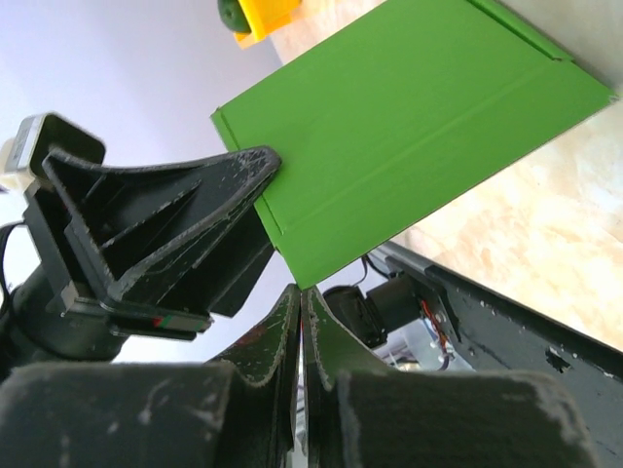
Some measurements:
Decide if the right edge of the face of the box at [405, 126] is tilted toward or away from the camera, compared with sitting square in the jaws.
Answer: toward the camera
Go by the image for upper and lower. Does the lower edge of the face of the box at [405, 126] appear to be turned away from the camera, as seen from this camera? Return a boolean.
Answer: false
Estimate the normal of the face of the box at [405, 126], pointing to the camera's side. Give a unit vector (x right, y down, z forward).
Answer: [-0.31, -0.38, -0.87]
